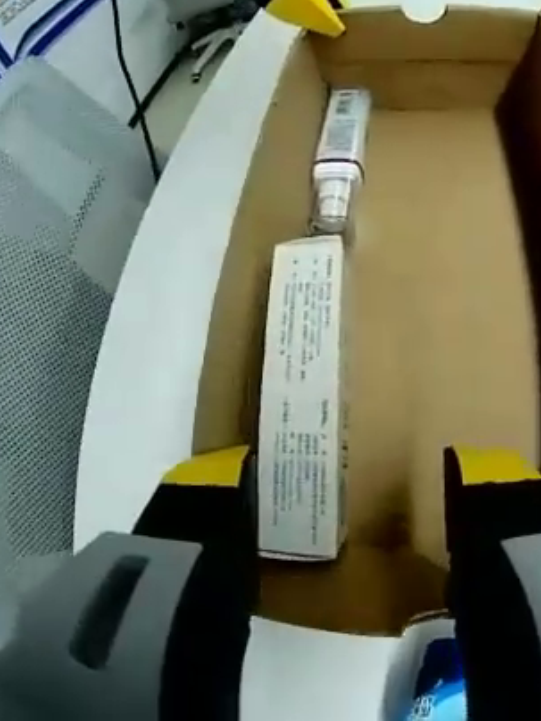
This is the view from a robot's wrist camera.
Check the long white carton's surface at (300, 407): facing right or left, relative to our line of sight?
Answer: Left.
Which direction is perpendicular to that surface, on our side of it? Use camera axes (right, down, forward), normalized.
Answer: [-0.32, -0.23, -0.92]
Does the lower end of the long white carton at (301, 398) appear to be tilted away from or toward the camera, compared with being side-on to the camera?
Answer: Toward the camera.
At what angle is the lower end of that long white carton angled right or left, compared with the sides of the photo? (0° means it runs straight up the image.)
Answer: Left by 1°.
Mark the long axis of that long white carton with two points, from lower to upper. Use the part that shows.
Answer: (301, 559) and (307, 234)
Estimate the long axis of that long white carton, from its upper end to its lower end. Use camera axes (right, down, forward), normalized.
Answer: [-0.06, 0.97, -0.23]
